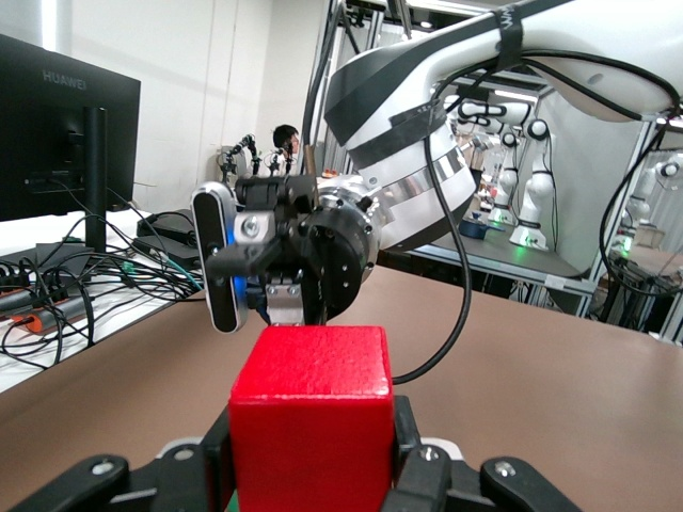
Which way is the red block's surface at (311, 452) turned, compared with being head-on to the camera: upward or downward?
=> downward
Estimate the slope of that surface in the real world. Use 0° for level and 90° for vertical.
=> 86°
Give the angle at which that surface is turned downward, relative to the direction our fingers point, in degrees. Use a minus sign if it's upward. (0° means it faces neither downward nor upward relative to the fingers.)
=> 5
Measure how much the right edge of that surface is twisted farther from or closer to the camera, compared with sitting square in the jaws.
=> closer to the camera by 1°
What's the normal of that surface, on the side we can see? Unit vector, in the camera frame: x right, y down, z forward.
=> x=-0.03, y=0.17, z=-0.99
